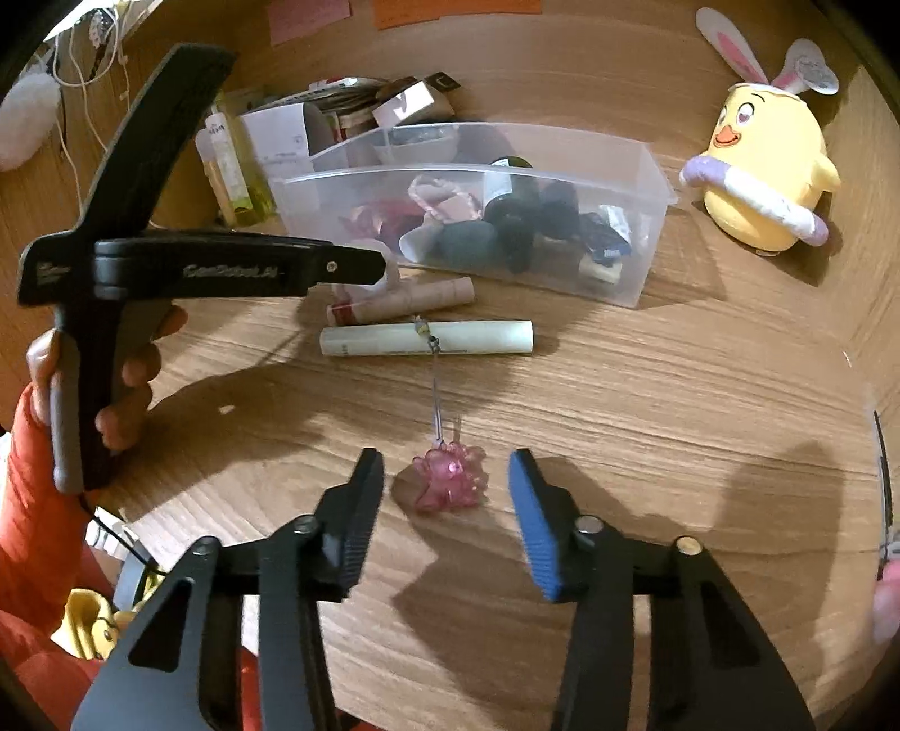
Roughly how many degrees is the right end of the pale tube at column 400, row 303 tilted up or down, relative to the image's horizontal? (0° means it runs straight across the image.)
Up by 13°
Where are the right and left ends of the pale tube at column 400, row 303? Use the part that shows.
column 473, row 287 and column 327, row 320
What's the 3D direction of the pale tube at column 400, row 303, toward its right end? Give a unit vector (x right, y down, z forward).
(0.97, -0.22, 0.09)
